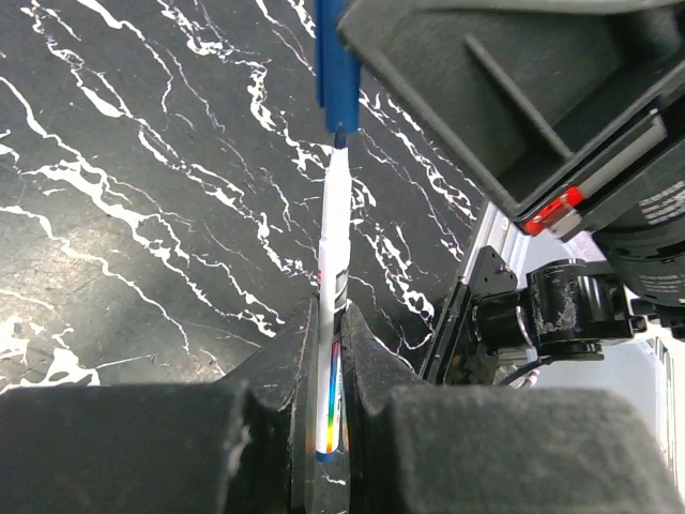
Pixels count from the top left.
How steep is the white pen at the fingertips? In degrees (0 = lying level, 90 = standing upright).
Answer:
30°
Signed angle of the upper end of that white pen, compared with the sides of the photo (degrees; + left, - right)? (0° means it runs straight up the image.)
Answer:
-2
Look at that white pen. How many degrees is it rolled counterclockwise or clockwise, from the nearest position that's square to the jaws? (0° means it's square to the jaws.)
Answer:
2° clockwise
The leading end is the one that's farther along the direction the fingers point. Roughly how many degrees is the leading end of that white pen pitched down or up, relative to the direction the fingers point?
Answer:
58° up
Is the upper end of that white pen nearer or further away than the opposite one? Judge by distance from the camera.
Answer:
nearer
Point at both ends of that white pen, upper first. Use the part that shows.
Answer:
(339, 126) and (326, 461)
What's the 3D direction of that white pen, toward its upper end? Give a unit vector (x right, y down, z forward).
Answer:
x=0.04, y=-0.95, z=-0.30
